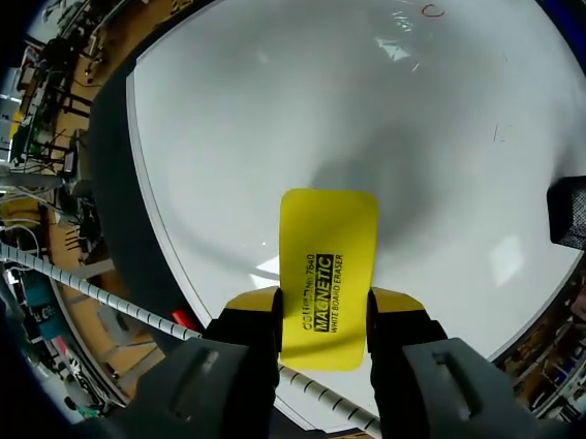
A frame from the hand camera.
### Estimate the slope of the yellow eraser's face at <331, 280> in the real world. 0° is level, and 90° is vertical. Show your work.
Normal (right, down, forward): x=-0.18, y=0.01, z=-0.98
Up: x=-0.17, y=0.10, z=-0.98
Result: 5°.

